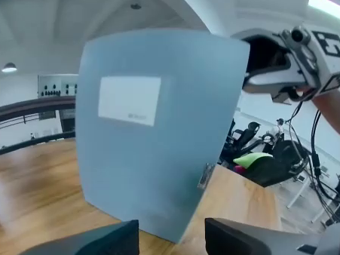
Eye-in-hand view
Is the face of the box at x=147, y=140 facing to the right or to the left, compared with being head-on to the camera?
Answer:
to the left
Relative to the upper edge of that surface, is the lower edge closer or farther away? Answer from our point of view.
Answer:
farther away
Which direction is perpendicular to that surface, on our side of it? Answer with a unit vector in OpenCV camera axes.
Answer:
(-0.25, 0.07, -0.96)
